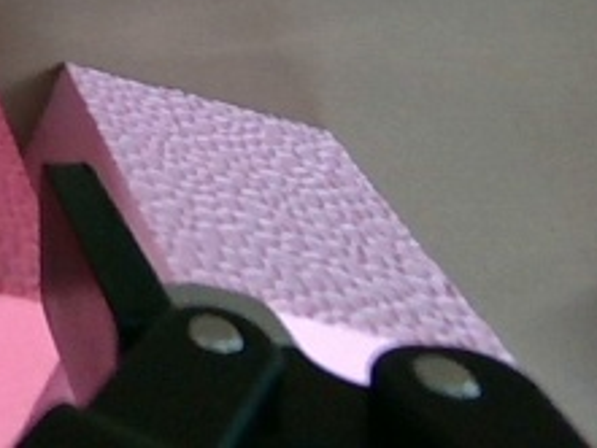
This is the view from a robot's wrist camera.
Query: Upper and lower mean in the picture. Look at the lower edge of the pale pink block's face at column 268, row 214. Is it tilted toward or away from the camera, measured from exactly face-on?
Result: Toward
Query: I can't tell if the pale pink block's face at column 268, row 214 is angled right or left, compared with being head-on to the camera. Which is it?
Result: Right
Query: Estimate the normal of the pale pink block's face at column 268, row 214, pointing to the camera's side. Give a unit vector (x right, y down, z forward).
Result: [0.46, -0.76, -0.46]
